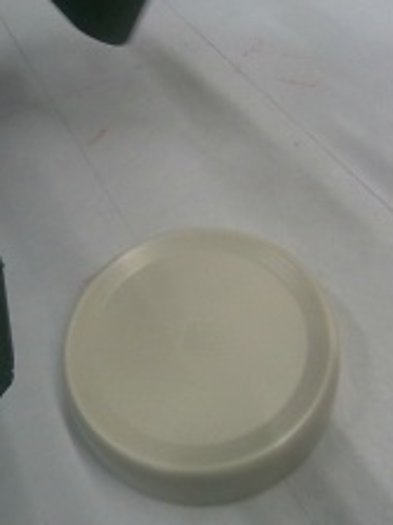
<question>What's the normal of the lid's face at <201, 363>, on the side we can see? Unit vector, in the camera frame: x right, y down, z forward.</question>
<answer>(-0.07, -0.60, -0.80)</answer>
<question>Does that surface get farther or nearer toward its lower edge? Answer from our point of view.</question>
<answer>Nearer.</answer>
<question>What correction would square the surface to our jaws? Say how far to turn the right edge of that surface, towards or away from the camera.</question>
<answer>Turn it 3 degrees away from the camera.</answer>
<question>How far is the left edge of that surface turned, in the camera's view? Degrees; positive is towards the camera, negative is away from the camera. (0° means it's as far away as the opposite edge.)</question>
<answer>-4</answer>
